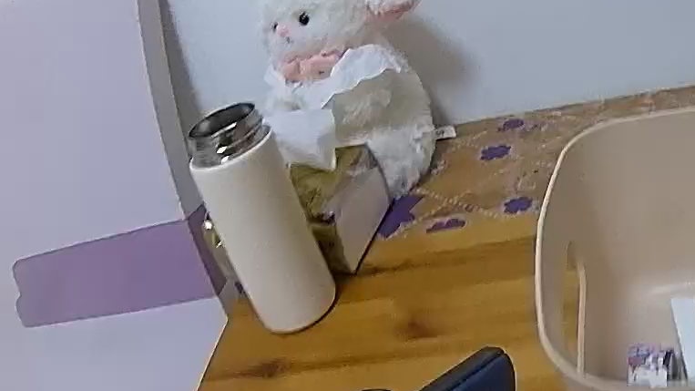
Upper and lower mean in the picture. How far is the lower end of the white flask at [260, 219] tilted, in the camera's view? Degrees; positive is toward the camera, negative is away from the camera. -24
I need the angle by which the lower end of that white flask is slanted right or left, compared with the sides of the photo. 23 degrees right.
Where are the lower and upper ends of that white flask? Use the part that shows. [310, 326] and [217, 109]
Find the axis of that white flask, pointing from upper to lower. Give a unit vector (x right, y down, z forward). x=0.33, y=0.85, z=0.42
